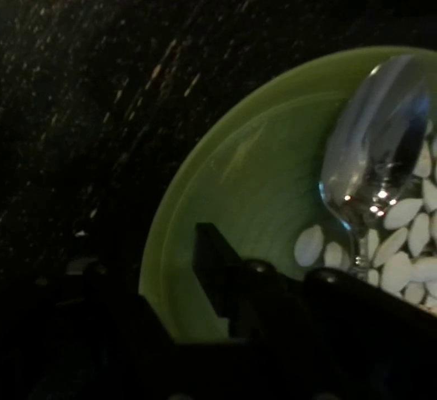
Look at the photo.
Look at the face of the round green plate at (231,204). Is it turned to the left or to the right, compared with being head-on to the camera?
Right

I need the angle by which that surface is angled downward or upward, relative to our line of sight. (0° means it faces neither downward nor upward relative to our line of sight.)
14 degrees down

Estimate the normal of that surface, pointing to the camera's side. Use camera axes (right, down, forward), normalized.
[0.40, 0.22, -0.89]

